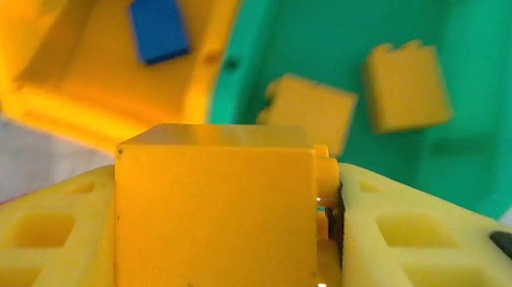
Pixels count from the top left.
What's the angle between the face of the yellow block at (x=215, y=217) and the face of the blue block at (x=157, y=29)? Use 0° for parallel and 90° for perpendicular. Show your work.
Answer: Normal (right, down, forward): (0.05, 0.23, -0.97)
Other normal: (-0.04, -0.04, -1.00)
Result: 17 degrees
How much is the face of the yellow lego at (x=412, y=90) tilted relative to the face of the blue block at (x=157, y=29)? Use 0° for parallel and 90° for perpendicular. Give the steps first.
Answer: Normal (right, down, forward): (-0.05, -0.06, -1.00)
Other normal: (-0.04, -0.04, -1.00)
Result: 1 degree
